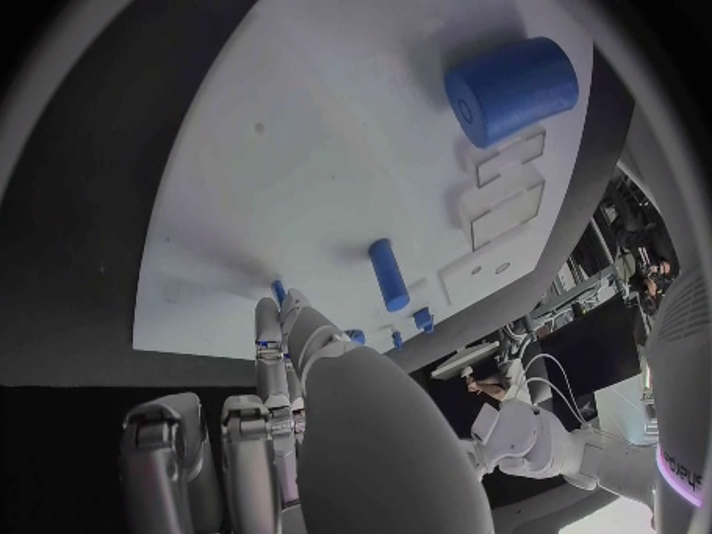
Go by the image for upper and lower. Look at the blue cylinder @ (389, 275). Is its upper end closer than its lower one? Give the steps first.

Ends: upper (376, 241); lower (400, 308)
Axis, lower to upper (right, down, forward): [-0.29, -0.76, 0.58]
Result: no

